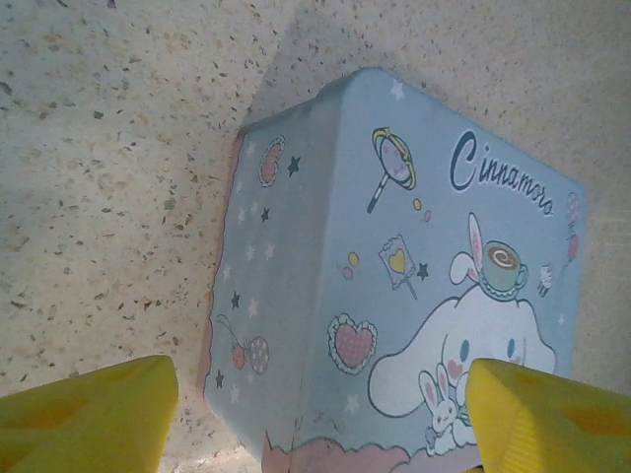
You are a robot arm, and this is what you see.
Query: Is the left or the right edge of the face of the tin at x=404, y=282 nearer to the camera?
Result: The left edge
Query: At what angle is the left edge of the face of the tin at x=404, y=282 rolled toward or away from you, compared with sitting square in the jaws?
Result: 37° toward me
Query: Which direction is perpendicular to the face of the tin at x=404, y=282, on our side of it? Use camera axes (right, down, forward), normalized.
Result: x=0.59, y=0.05, z=-0.81
